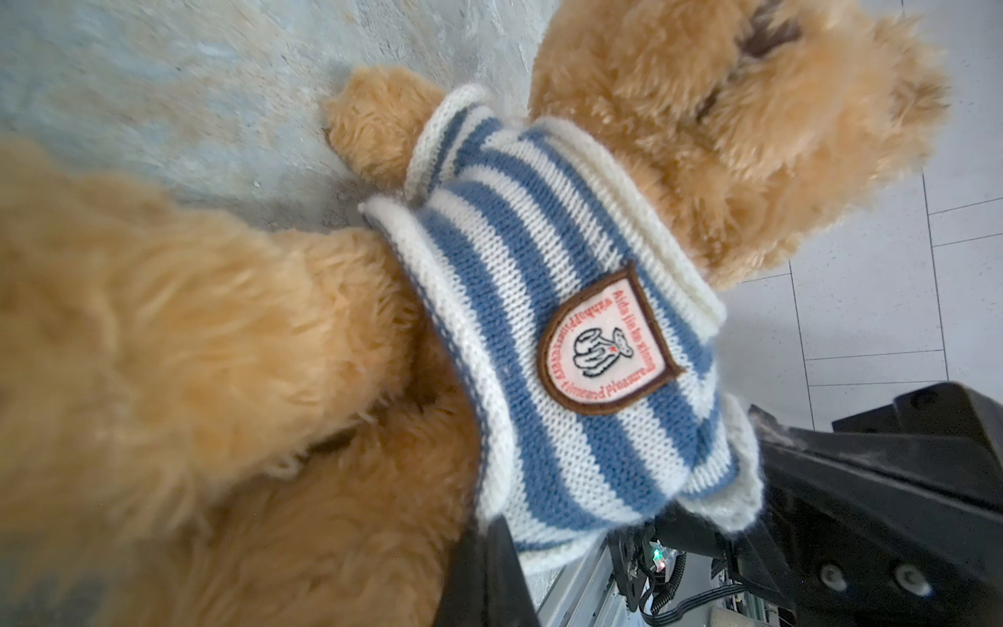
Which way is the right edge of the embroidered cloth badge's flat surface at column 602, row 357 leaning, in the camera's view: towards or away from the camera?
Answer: Away.
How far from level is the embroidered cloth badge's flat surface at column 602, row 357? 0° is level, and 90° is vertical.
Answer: 45 degrees.
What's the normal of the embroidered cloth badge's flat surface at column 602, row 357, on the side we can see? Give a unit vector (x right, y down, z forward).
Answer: x=0.15, y=-0.08, z=-0.99
